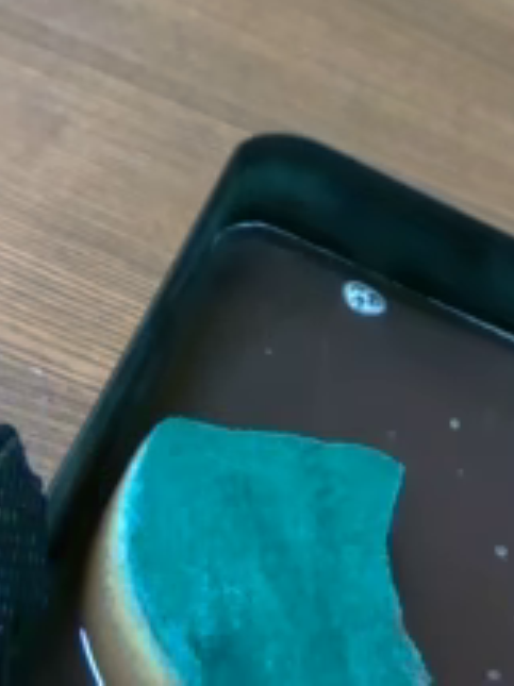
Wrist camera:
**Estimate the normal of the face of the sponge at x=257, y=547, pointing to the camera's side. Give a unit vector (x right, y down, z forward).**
[0.33, -0.59, -0.73]

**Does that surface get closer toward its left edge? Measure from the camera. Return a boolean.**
True

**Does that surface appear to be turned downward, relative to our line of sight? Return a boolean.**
False

